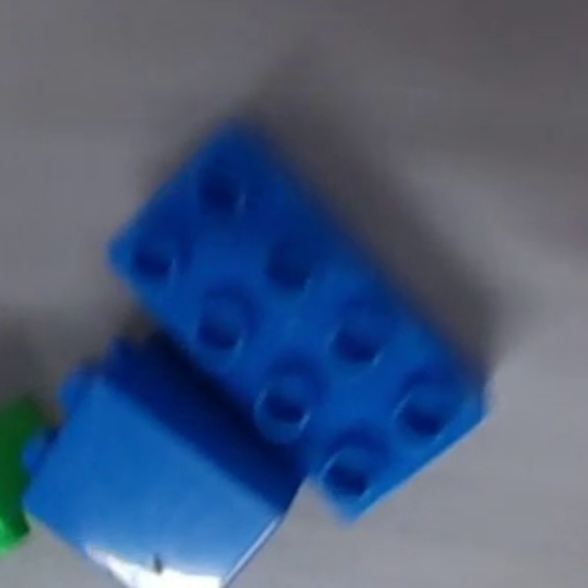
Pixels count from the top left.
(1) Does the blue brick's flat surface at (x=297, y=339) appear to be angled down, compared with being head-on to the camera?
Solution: Yes
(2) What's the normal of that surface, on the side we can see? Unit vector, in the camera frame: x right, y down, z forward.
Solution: (-0.12, 0.20, -0.97)
